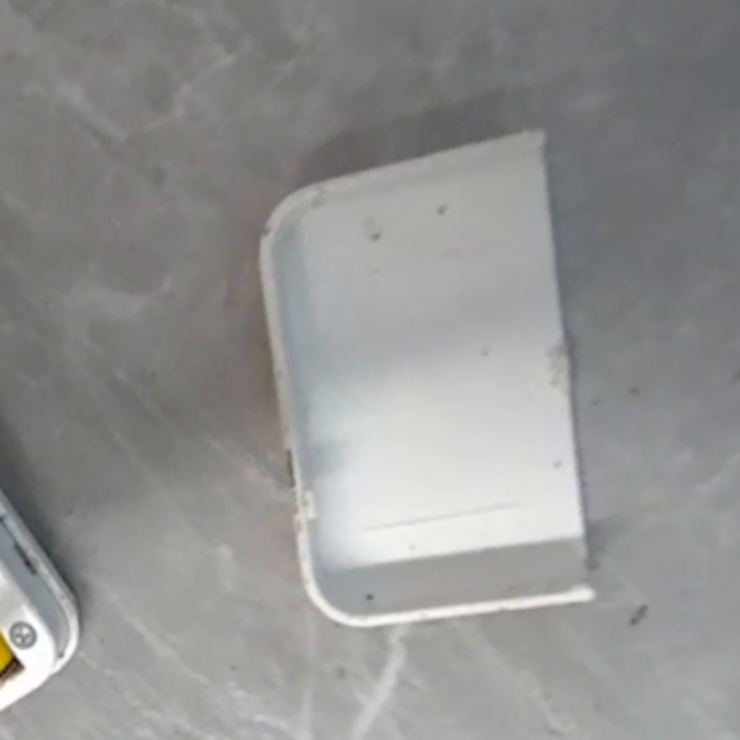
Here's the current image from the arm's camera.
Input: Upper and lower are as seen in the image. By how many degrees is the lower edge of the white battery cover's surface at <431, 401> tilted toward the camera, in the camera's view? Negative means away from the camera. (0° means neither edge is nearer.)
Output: -2
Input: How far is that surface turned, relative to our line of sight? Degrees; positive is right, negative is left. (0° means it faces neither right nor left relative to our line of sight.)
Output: 0
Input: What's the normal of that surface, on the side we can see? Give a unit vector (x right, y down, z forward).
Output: x=-0.04, y=0.02, z=-1.00
